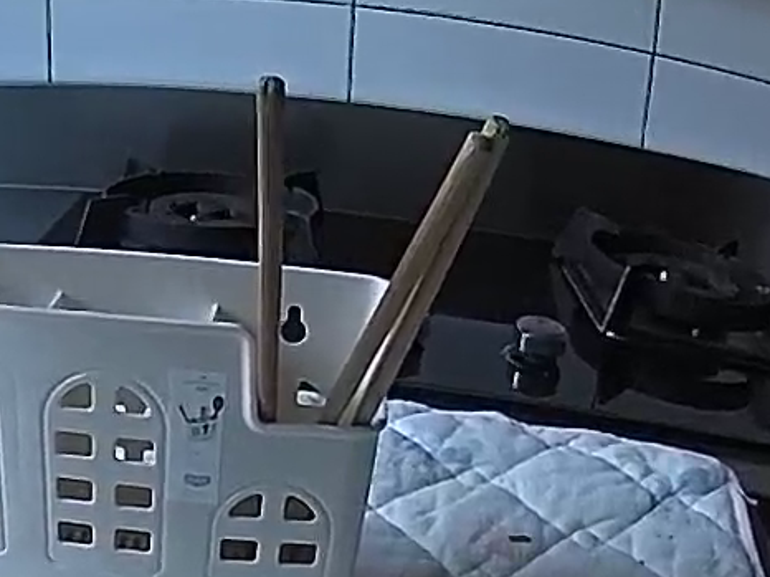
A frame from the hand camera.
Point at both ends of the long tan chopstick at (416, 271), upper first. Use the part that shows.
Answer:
(500, 120) and (329, 421)
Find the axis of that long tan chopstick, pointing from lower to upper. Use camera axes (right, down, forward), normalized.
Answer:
[0.37, -0.66, -0.66]
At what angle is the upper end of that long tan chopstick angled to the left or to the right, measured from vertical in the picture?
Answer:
Right by 30 degrees.
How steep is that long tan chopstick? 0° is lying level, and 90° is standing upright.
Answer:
61 degrees.
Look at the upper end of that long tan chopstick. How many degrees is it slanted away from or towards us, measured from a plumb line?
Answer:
Towards by 24 degrees.
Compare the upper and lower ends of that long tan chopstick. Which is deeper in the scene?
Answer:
Lower.
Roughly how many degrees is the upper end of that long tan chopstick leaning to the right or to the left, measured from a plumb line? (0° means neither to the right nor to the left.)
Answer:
Right by 18 degrees.
